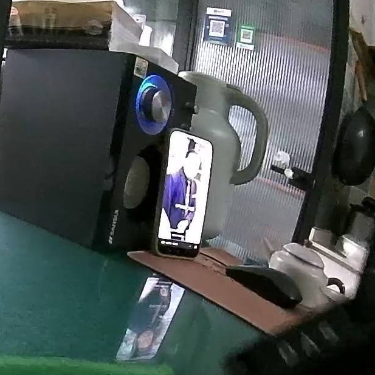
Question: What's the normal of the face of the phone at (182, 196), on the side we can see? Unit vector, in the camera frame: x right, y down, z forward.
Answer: (0.71, 0.09, -0.70)

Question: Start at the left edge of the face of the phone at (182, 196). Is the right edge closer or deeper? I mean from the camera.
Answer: deeper

